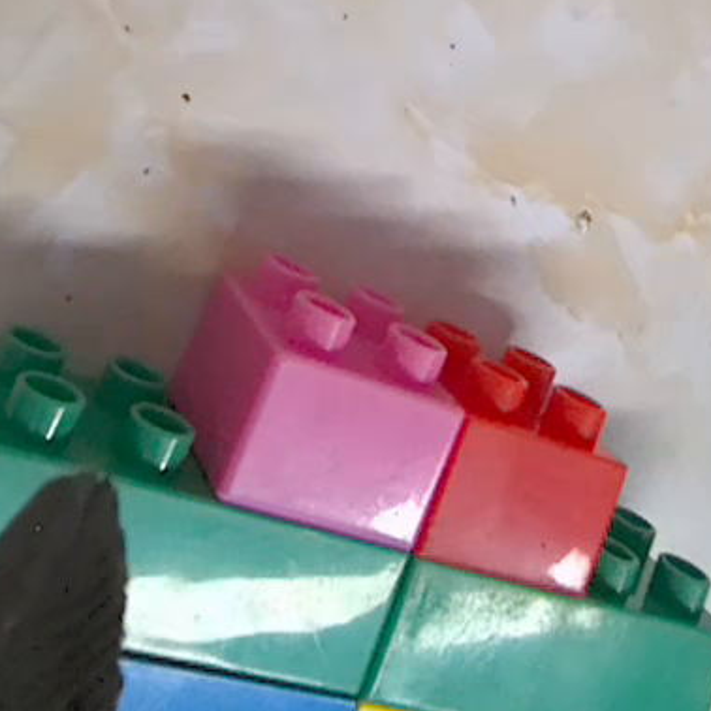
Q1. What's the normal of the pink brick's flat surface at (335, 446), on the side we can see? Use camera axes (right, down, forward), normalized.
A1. [0.36, 0.34, -0.87]

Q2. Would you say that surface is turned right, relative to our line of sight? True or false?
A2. True.

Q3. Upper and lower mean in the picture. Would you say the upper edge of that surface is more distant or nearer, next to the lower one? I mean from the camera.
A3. Nearer.

